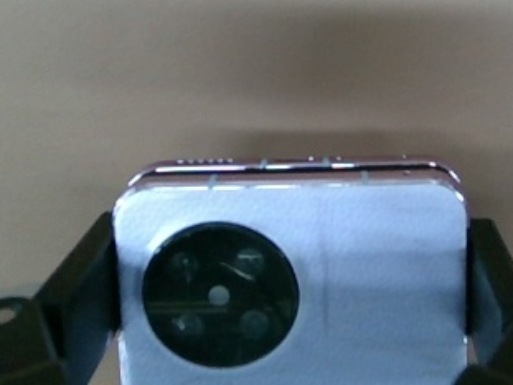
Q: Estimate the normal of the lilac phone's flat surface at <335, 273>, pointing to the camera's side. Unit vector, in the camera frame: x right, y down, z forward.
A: [-0.07, 0.35, -0.94]
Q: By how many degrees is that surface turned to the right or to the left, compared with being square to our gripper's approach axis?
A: 3 deg right
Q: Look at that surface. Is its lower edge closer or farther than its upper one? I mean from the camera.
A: Farther
